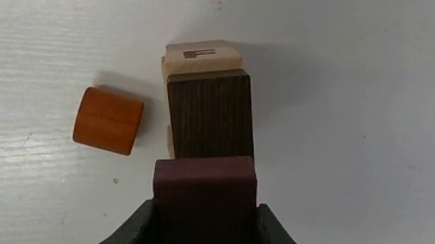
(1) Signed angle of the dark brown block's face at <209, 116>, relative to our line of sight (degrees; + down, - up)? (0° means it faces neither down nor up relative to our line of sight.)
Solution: 14
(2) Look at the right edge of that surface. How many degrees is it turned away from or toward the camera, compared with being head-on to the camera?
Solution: away by 6°
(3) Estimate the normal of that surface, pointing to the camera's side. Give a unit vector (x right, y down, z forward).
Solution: (0.13, 0.25, -0.96)
